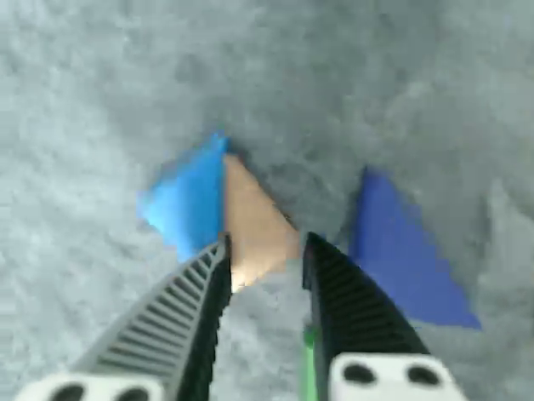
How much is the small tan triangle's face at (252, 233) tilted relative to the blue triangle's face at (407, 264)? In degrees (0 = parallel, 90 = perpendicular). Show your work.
Normal (right, down, forward): [0.01, 0.25, -0.97]
Other normal: [0.10, 0.27, -0.96]
Result: 6 degrees
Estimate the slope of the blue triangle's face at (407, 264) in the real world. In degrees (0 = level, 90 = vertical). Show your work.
Normal (right, down, forward): [0.10, 0.27, -0.96]
Up: [-0.01, 0.33, -0.94]
Result: 7 degrees
